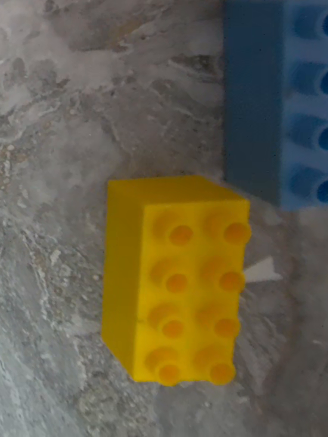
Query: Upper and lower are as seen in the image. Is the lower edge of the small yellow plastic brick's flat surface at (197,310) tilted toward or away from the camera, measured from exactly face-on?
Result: away
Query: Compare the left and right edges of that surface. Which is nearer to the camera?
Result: left
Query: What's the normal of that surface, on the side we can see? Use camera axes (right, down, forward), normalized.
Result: [0.57, 0.39, -0.72]
